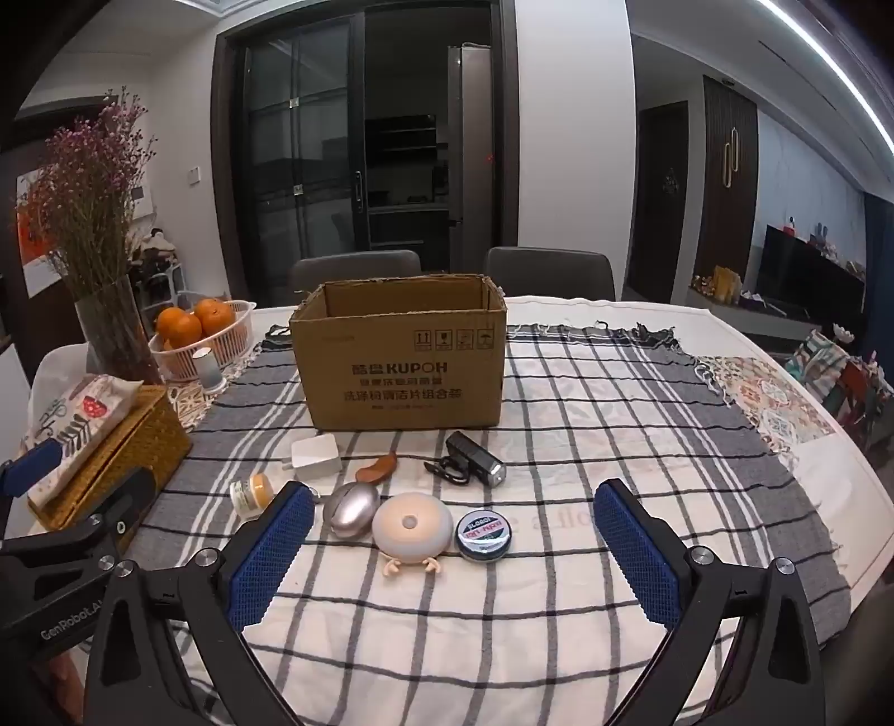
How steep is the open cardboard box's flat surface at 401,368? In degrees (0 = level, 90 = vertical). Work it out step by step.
Normal (right, down, forward): [0.02, 0.50, -0.87]
Up: [-0.02, -0.87, -0.49]
Result: 90°
